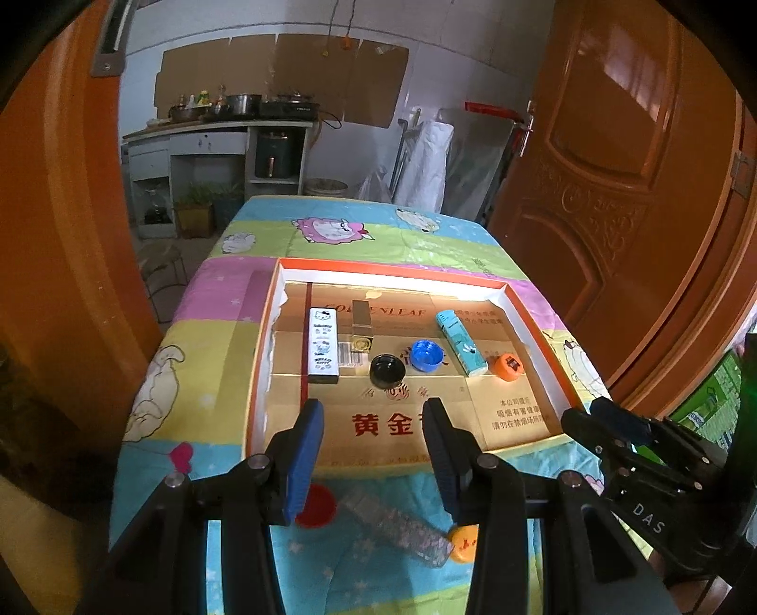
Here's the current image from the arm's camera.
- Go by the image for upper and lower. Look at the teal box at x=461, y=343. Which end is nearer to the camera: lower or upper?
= The lower end
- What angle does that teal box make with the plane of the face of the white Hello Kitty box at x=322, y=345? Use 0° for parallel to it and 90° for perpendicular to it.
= 1 deg
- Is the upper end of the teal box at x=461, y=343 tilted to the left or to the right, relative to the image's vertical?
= Left
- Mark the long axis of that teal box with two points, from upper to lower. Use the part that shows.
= x=441, y=310 and x=481, y=376
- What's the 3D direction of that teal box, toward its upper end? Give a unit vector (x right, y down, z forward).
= x=-0.31, y=-0.68, z=0.67
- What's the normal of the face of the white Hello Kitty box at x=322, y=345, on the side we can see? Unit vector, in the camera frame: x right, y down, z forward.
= x=0.21, y=-0.72, z=-0.66
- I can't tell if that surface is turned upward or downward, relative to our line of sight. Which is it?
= Up
